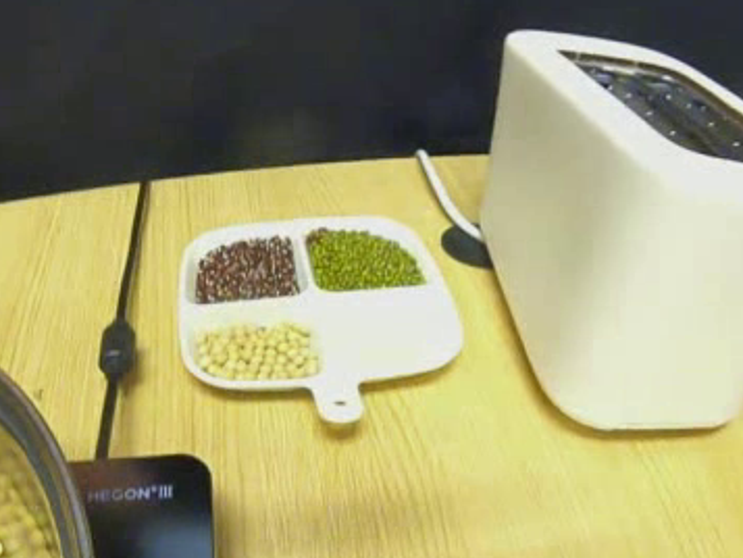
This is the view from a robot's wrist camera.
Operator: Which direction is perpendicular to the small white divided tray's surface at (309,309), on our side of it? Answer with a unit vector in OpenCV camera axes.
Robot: (0.01, -0.80, -0.60)
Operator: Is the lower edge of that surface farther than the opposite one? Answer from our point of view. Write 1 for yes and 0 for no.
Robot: 0
